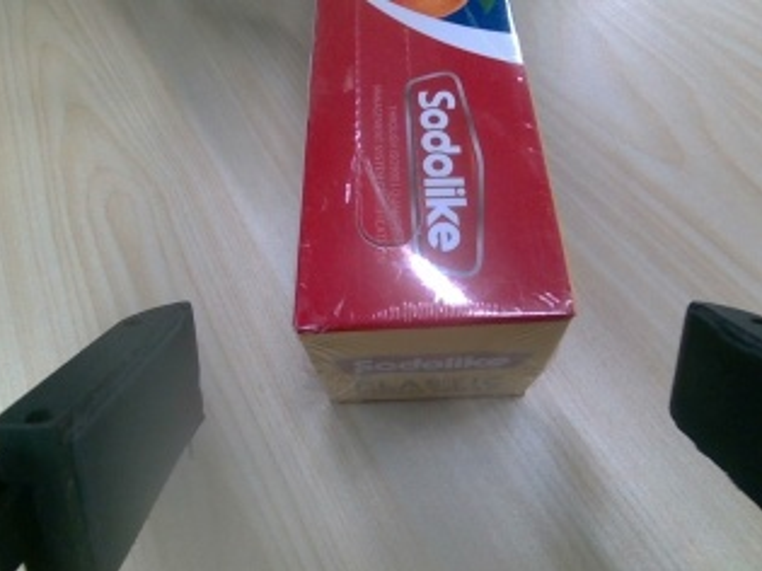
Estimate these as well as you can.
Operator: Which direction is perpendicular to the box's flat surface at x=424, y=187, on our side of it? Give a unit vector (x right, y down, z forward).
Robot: (-0.06, -0.44, -0.90)
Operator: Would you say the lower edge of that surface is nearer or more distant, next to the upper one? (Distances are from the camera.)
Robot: nearer
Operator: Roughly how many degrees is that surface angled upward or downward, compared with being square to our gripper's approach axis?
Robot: 44 degrees up
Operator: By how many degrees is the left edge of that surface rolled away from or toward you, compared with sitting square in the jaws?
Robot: 3 degrees away
